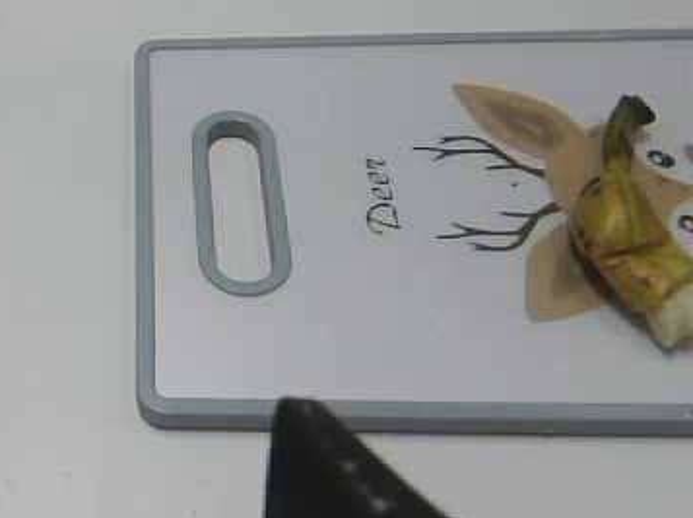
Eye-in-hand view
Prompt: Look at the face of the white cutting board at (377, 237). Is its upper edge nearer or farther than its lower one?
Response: farther

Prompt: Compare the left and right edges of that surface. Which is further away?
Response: the right edge

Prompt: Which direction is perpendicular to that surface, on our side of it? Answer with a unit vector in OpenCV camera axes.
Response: [0.15, -0.60, -0.79]

